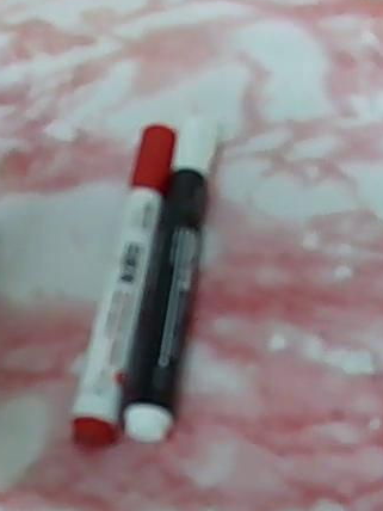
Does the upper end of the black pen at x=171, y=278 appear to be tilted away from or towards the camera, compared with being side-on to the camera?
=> away
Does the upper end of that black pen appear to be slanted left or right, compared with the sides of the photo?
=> right
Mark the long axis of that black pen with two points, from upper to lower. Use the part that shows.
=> x=199, y=118 and x=139, y=441
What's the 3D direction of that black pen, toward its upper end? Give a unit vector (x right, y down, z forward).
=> x=0.15, y=-0.80, z=0.58
